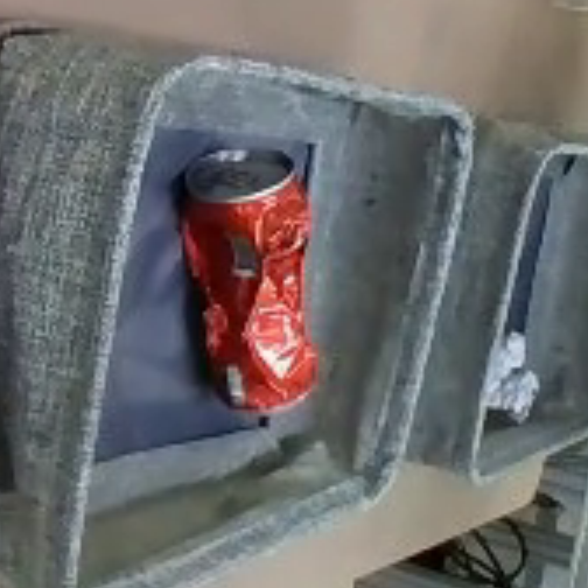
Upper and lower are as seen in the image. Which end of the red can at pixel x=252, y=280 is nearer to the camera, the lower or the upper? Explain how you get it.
Ends: upper x=231, y=149; lower x=275, y=411
Axis, lower to upper (right, down, forward): (-0.13, -0.86, -0.50)
Result: The upper end.
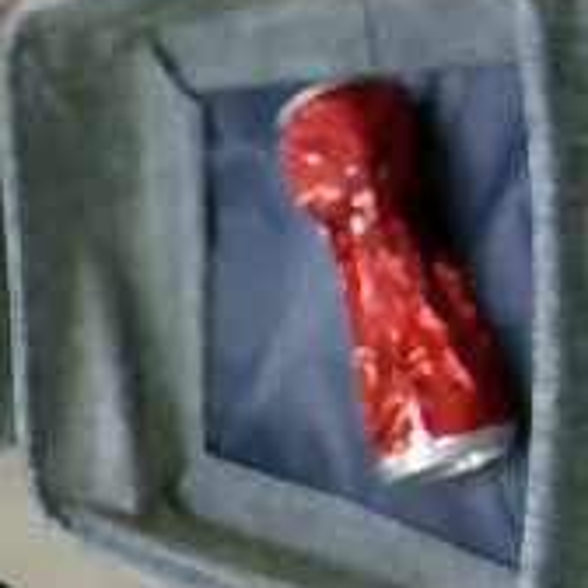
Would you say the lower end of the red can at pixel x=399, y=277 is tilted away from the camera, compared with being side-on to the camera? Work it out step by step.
Ends: lower x=452, y=478; upper x=331, y=80
Axis, upper to lower (right, down, forward): (0.27, 0.93, -0.25)
Result: No.
